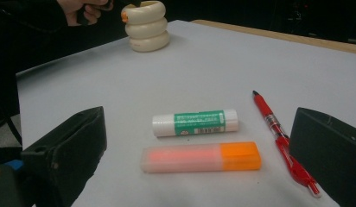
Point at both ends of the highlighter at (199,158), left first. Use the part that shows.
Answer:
(141,160) and (260,155)
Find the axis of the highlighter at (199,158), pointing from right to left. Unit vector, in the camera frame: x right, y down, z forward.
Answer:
(-0.99, 0.08, 0.12)
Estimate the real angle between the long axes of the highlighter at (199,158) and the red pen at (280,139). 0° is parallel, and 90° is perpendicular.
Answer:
89 degrees
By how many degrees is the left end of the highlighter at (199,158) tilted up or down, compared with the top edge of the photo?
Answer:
down by 2 degrees
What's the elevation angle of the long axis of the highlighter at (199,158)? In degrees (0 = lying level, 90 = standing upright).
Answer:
1 degree
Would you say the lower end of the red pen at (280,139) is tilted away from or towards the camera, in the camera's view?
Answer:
towards
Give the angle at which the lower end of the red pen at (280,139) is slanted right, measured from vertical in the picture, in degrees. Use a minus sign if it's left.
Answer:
27
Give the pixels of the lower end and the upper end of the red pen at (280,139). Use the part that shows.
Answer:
(311,199) and (255,90)
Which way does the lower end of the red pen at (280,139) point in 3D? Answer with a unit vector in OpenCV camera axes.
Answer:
(-0.02, 0.63, -0.78)
